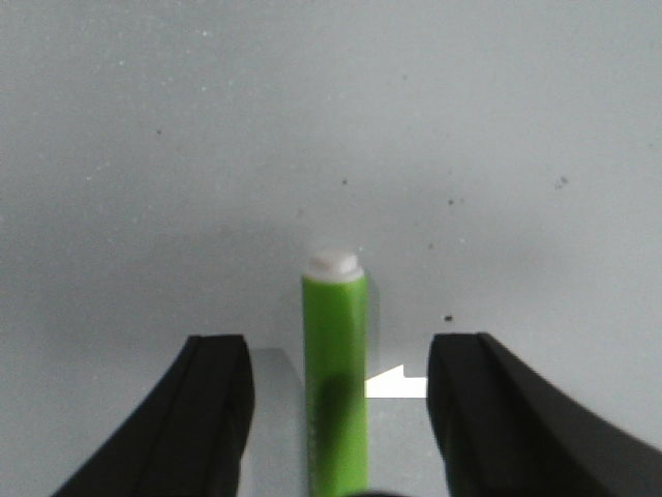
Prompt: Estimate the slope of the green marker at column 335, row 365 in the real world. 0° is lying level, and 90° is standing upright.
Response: 5°.

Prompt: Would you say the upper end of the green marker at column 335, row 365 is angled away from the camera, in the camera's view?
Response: No.

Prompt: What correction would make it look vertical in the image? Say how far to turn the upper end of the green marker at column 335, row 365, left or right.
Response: Turn it right by 2°.

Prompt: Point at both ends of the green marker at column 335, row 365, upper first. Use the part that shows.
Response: column 332, row 250 and column 339, row 496

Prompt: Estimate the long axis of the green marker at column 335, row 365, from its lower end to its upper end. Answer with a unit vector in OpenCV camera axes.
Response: (-0.03, -0.97, -0.26)

